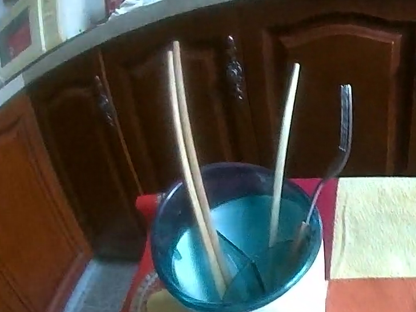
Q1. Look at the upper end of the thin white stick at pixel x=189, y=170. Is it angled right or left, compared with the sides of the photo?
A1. left

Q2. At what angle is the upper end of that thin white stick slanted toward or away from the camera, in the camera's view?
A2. 3 degrees away from the camera

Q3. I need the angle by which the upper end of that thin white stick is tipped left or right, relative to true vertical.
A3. 7 degrees right

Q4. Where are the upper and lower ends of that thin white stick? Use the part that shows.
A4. x=172, y=43 and x=227, y=293

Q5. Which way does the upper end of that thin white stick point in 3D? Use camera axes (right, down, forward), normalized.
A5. [-0.25, -0.97, 0.07]

